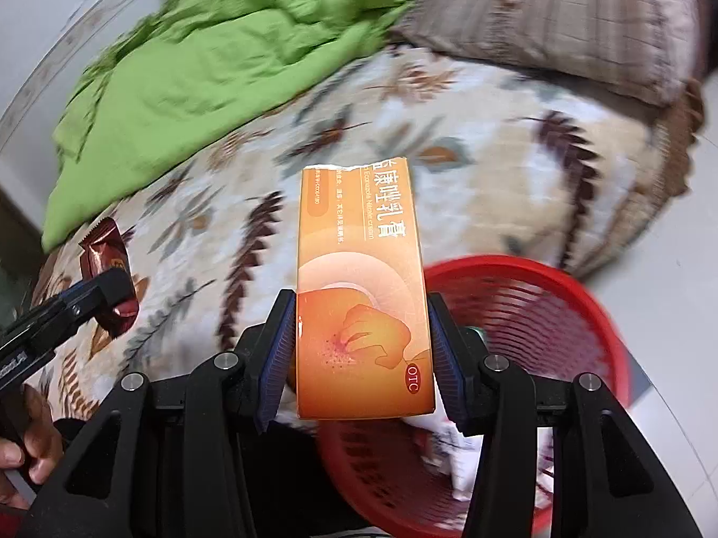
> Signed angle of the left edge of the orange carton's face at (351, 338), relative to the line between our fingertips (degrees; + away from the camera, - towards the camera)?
4
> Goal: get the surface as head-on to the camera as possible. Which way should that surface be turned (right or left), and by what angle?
turn it 5° right
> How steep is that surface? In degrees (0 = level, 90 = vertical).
25°
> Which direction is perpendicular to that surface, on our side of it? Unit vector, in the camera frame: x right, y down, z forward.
(-0.06, -0.30, -0.95)
